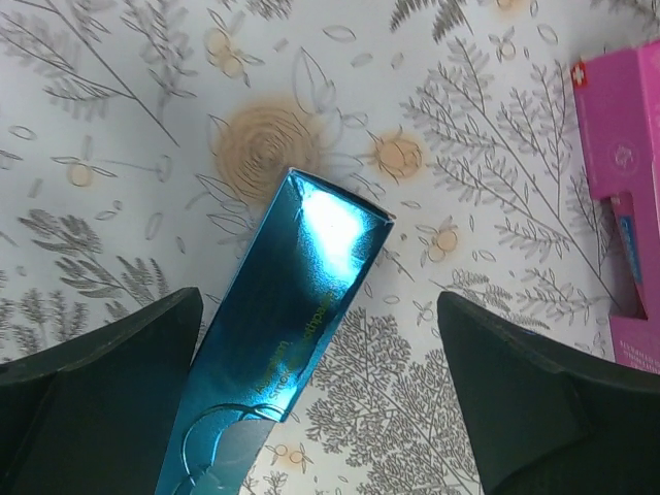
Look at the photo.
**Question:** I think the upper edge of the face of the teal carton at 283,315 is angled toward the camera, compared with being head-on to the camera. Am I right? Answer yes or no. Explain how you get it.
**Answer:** Normal (right, down, forward): x=0.04, y=0.17, z=-0.98
Result: Yes

